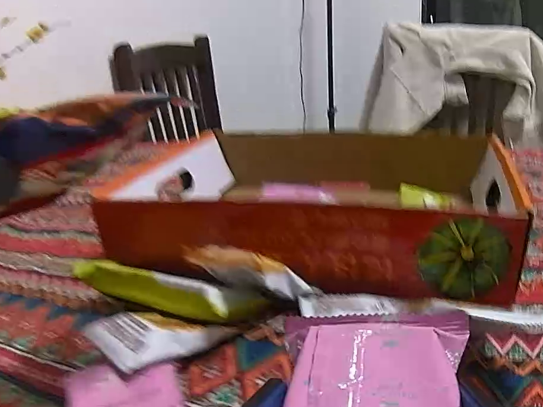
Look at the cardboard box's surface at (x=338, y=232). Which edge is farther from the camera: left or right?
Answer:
the left edge
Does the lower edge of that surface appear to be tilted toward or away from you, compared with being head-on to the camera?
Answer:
away from me
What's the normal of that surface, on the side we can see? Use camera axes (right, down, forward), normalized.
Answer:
(-0.34, 0.39, -0.85)
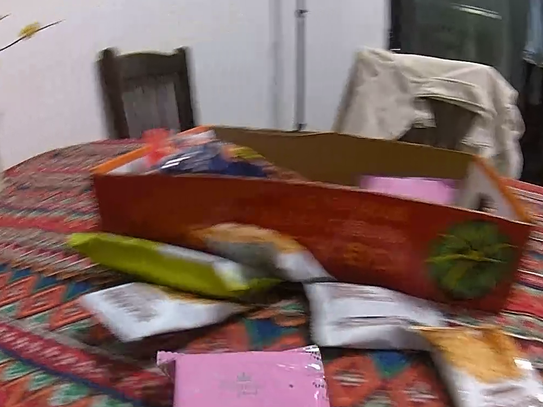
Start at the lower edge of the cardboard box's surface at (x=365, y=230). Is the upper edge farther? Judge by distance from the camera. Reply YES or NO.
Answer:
NO
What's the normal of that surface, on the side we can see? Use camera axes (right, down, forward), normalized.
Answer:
(-0.28, 0.35, -0.89)
